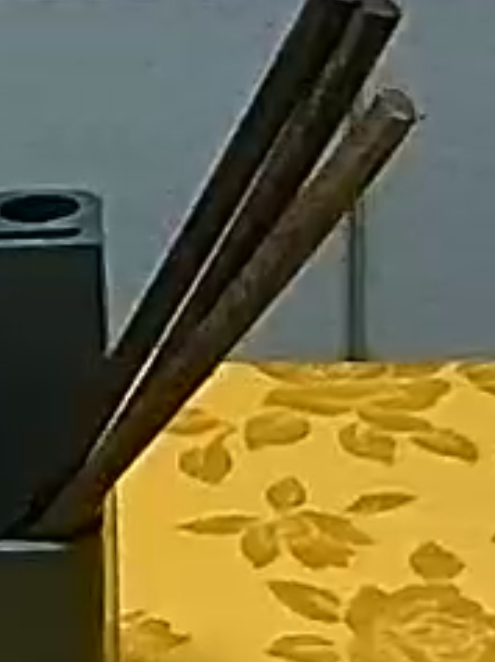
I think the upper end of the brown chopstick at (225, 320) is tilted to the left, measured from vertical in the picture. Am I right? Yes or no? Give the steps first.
Ends: upper (403, 96); lower (39, 539)
Result: No
